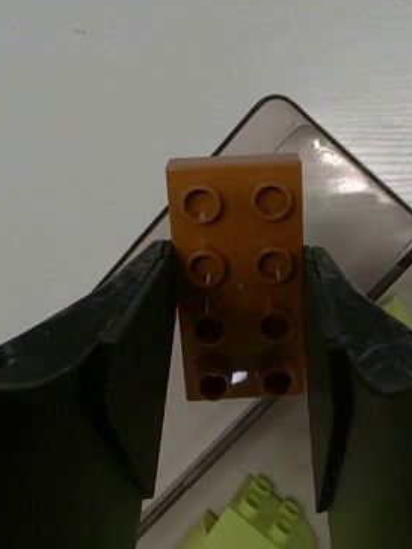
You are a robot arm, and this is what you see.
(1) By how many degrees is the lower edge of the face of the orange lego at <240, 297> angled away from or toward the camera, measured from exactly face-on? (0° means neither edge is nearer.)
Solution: Away by 24°
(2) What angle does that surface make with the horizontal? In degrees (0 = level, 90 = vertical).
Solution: 22°
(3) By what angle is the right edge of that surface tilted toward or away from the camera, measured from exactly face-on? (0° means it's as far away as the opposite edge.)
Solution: Toward by 2°
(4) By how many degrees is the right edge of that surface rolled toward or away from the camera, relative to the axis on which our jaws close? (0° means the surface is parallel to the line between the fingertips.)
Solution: Away by 1°
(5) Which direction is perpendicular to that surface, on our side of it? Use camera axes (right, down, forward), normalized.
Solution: (-0.08, 0.37, -0.92)
